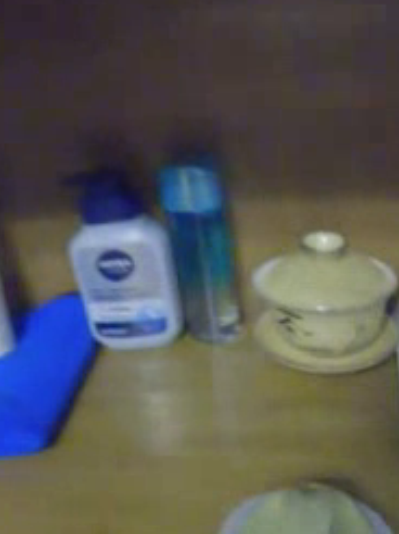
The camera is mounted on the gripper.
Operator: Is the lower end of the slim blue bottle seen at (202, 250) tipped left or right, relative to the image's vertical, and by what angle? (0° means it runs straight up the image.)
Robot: 10 degrees right
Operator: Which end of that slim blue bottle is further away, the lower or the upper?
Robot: The lower end
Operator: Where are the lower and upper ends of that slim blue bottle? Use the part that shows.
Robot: (218, 343) and (185, 159)
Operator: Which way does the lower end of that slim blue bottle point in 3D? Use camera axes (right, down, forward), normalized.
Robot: (0.13, 0.88, 0.45)
